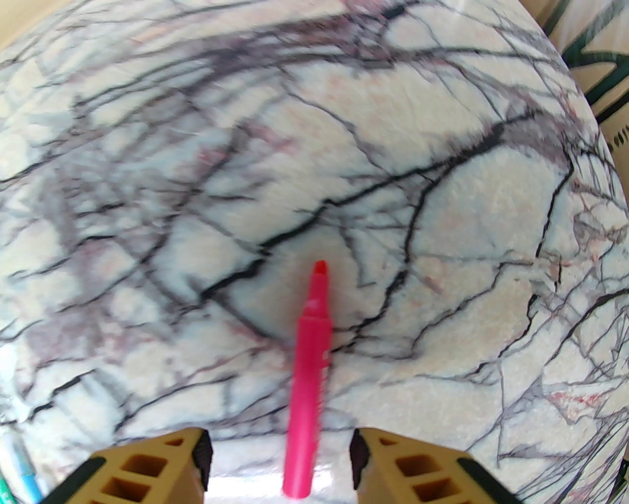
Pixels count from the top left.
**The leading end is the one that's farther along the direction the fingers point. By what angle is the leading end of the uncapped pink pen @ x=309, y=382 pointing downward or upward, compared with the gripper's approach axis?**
Upward by 52°.

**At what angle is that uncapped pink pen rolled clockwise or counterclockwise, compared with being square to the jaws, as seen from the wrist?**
Clockwise by 7°.

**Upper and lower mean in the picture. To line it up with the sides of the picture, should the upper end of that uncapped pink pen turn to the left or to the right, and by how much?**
Turn it to the left by 6°.

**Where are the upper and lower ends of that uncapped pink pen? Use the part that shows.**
x=319, y=260 and x=295, y=499

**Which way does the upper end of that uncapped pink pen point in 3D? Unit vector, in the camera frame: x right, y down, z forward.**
(0.07, -0.98, 0.20)

